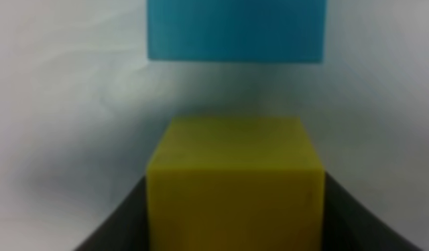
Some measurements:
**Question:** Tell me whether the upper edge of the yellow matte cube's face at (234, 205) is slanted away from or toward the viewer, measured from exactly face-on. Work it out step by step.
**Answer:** Normal (right, down, forward): x=0.00, y=0.27, z=-0.96
Result: toward

